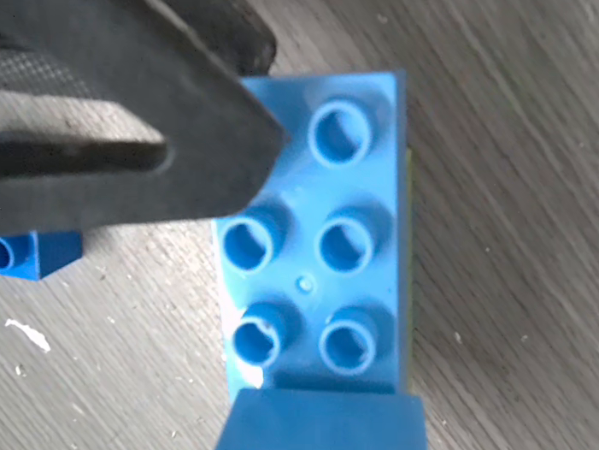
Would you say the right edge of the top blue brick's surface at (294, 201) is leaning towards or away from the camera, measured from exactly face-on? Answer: Towards the camera.
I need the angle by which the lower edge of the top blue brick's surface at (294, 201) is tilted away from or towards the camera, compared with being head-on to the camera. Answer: Away from the camera by 9°.
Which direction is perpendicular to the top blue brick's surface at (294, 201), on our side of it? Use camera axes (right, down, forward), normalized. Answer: x=-0.24, y=0.20, z=-0.95
